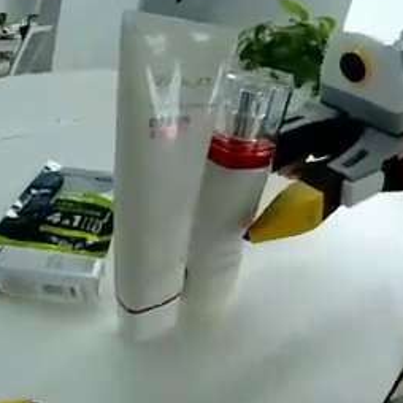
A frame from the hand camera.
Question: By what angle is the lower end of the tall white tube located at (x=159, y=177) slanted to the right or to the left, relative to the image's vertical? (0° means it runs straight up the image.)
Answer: left by 8°

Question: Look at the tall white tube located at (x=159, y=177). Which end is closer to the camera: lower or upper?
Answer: upper

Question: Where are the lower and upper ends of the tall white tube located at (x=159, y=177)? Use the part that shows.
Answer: (x=145, y=340) and (x=188, y=17)

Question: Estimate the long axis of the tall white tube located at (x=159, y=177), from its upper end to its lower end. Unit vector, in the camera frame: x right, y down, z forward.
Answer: x=-0.17, y=0.89, z=0.43

